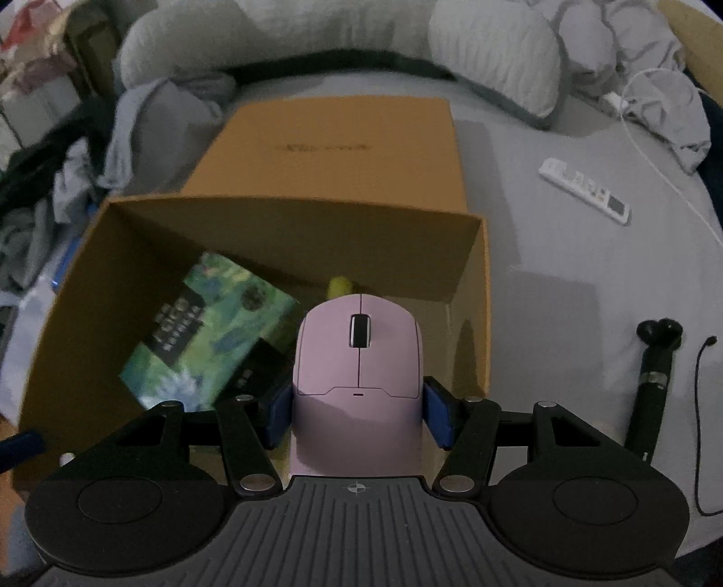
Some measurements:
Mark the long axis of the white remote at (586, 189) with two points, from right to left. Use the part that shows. (629, 218) and (542, 162)
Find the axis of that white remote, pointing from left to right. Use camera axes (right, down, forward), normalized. [0.74, 0.55, -0.40]
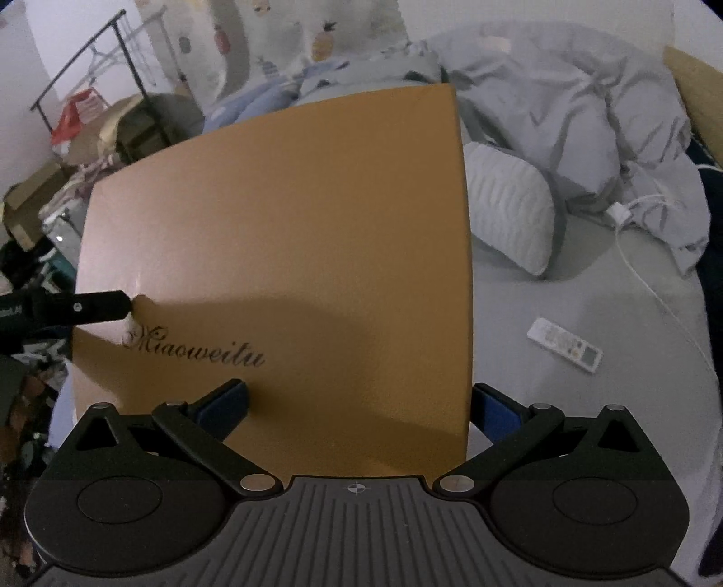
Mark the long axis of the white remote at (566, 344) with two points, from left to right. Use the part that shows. (532, 324) and (599, 364)
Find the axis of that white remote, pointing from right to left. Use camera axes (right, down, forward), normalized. [-0.69, -0.43, 0.58]
